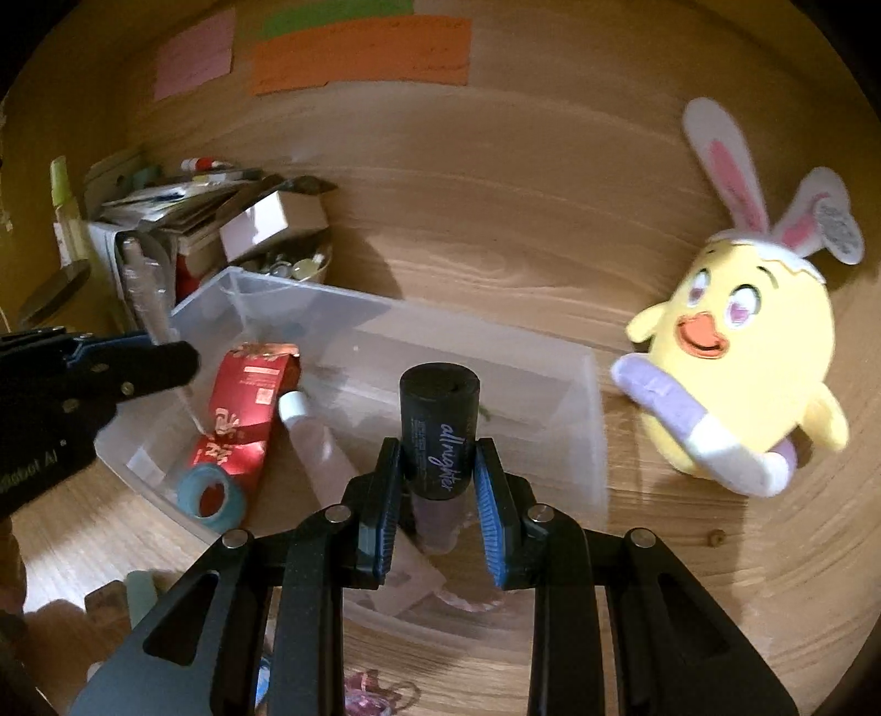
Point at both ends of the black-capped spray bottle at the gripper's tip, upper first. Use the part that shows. (440,362) and (436,553)
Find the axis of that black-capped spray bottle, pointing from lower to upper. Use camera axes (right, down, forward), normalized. (0.01, -0.91, -0.41)
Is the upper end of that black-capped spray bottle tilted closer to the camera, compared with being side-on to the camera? yes
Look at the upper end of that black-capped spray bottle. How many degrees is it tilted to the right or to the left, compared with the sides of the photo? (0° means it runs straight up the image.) right by 1°
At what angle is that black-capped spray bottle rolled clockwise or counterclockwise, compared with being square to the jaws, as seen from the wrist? 0°
